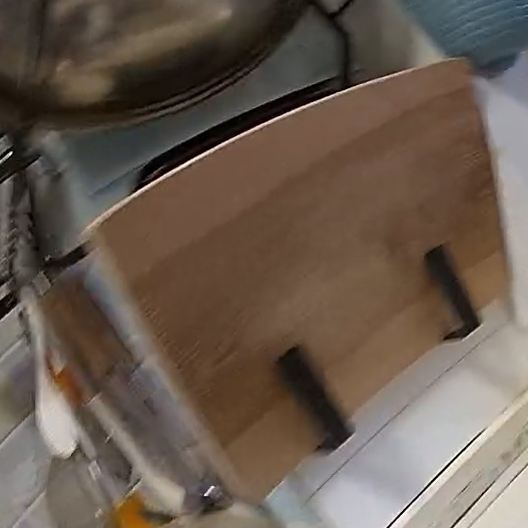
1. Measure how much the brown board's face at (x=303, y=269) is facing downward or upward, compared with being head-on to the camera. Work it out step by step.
Normal (right, down, forward): [0.52, 0.02, -0.85]
Result: Downward by 3°.
